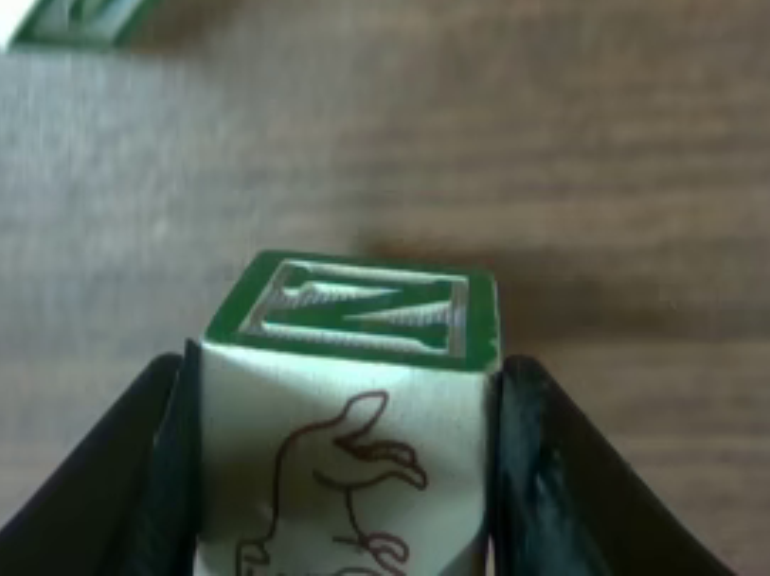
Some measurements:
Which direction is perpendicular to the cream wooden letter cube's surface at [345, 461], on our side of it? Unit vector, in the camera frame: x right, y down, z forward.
x=-0.09, y=0.32, z=-0.94
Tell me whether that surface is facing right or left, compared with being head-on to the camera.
left
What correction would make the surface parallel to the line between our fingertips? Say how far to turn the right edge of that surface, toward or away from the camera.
turn it 7 degrees away from the camera
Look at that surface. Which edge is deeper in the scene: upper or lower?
the lower edge
